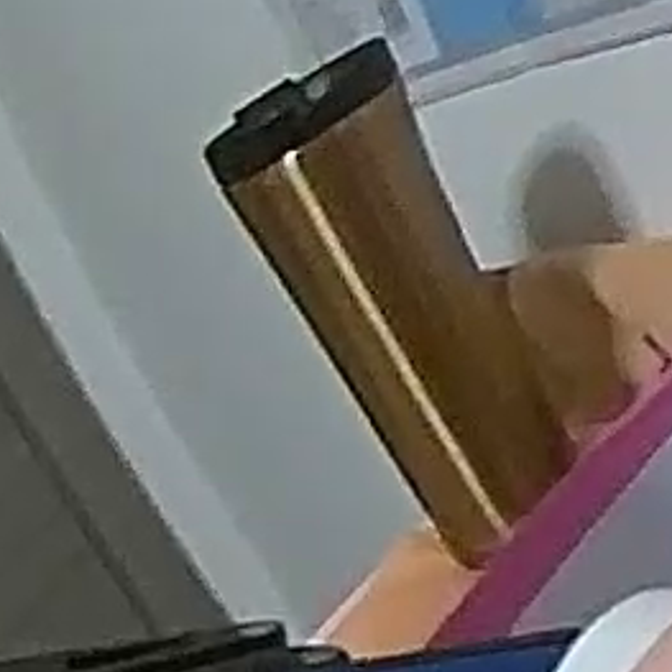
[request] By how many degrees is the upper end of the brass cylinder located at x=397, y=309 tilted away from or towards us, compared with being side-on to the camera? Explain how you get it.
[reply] Ends: upper x=286, y=80; lower x=523, y=531
Axis, lower to upper (right, down, forward): (-0.50, -0.81, -0.30)
Result: 18 deg towards us
